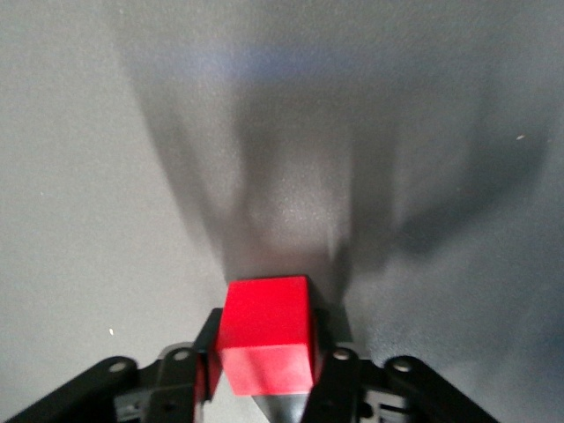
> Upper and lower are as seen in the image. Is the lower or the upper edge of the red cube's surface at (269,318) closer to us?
Lower.
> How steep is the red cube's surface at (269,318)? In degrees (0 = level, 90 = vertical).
79°.
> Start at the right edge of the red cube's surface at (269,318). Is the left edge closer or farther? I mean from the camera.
Farther.
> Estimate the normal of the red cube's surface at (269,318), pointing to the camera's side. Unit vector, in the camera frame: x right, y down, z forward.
x=-0.11, y=-0.74, z=-0.66
